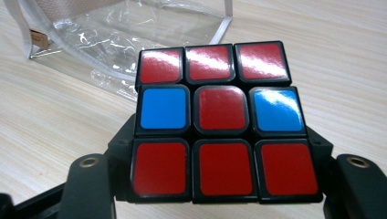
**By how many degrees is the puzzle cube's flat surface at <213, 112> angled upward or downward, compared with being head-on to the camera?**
25 deg upward

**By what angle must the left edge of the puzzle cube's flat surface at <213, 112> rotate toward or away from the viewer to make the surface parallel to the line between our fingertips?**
turn it 3 deg toward the viewer

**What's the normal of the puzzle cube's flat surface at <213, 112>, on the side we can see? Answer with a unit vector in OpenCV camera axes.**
x=-0.04, y=-0.44, z=-0.90

